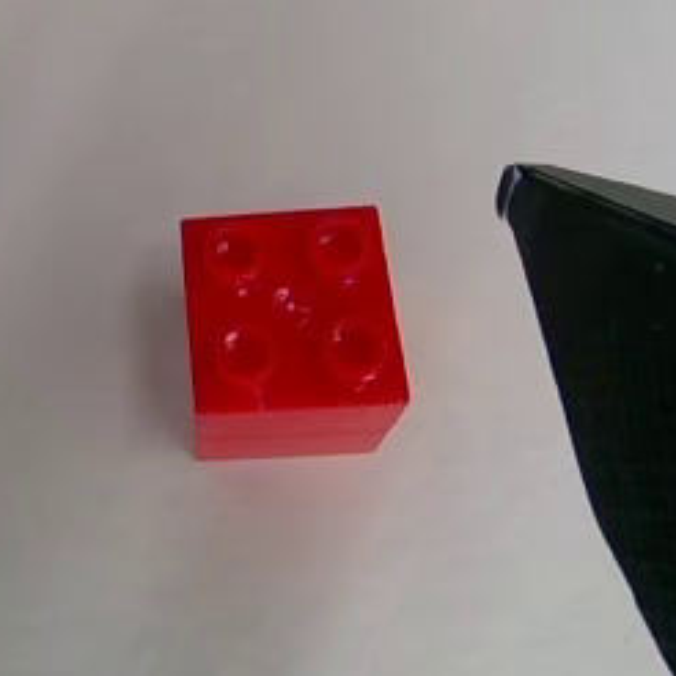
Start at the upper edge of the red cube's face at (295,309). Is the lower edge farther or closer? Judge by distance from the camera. Closer
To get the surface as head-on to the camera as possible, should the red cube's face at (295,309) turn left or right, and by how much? Turn it 4 deg left
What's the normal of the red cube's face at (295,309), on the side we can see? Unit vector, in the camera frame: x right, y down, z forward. [0.10, -0.26, -0.96]
